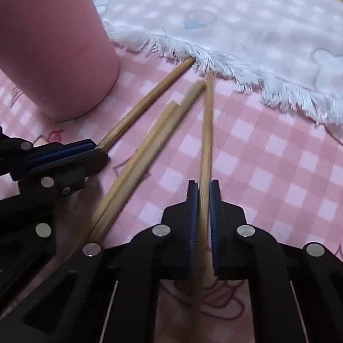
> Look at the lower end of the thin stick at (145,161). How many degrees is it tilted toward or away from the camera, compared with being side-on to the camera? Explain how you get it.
Ends: lower (92,241); upper (203,81)
Axis, upper to lower (right, down, forward): [-0.55, 0.83, -0.14]
Result: Toward by 8°.
